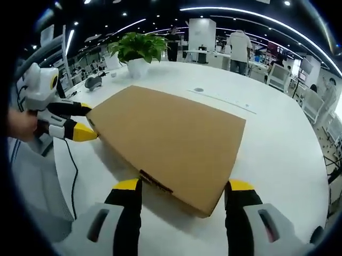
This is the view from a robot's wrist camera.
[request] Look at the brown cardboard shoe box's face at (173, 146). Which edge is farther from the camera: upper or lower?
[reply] the upper edge
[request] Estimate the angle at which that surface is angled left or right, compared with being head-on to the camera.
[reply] left by 3 degrees
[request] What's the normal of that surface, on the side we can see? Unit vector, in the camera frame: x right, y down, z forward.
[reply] [-0.06, -0.71, -0.70]
